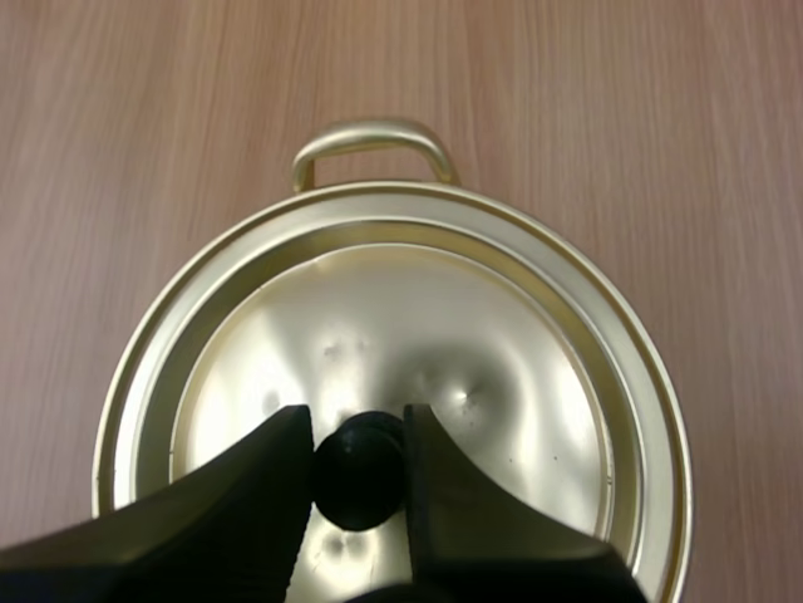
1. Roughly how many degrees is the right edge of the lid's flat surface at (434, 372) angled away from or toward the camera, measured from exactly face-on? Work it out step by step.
Normal (right, down, forward): x=-0.17, y=-0.16, z=-0.97
Result: Toward by 6°
